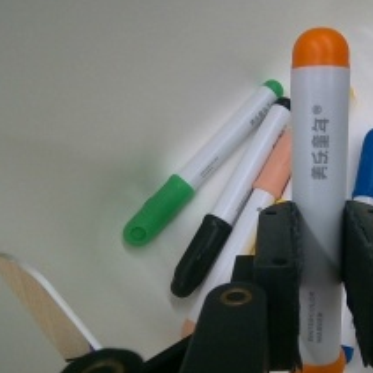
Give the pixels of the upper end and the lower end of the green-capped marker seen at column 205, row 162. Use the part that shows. column 280, row 84 and column 127, row 242
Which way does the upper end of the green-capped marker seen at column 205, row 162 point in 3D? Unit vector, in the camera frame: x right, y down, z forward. x=0.67, y=-0.72, z=0.15
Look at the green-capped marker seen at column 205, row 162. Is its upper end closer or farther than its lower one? farther
